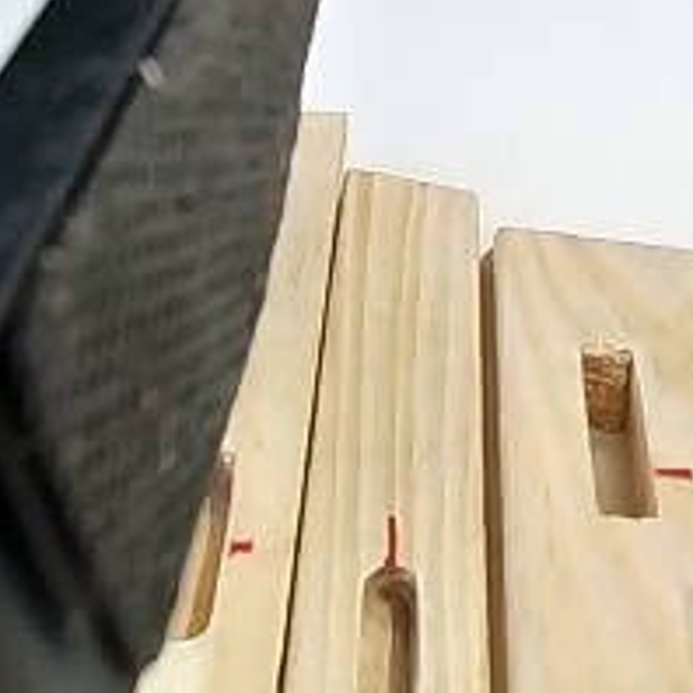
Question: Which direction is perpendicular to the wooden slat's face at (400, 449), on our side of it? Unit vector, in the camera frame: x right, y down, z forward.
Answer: x=0.10, y=-0.55, z=-0.83

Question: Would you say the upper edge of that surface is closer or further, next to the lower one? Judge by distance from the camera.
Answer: further

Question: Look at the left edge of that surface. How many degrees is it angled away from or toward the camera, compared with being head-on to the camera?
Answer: toward by 9°

